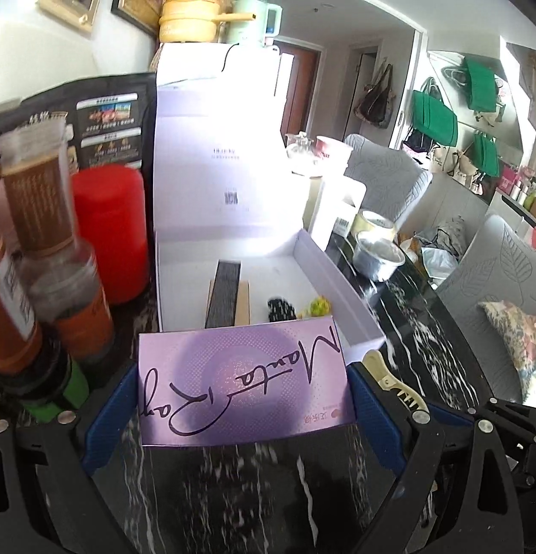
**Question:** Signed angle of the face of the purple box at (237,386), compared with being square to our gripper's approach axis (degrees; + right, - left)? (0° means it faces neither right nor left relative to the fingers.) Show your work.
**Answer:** Normal (right, down, forward): x=0.12, y=-0.50, z=-0.86
Fingers: x=-0.11, y=-0.22, z=0.97
Result: 1

